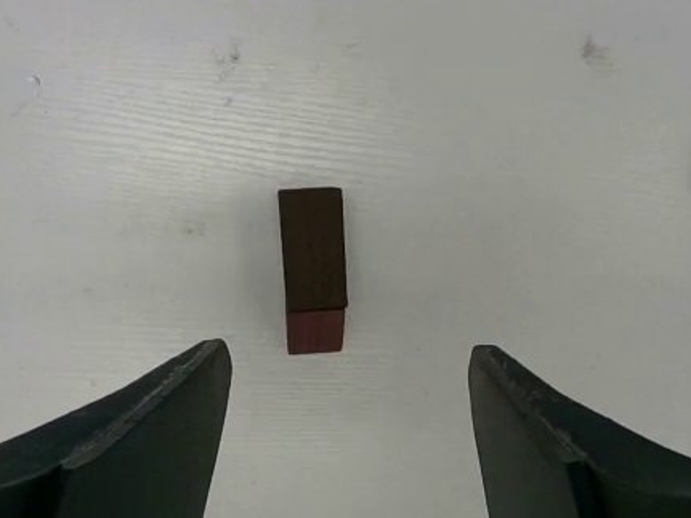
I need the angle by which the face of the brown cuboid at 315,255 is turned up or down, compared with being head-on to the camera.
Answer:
5° down
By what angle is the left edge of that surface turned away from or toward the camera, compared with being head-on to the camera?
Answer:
4° toward
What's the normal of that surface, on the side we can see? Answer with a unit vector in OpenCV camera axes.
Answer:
x=0.12, y=0.10, z=-0.99
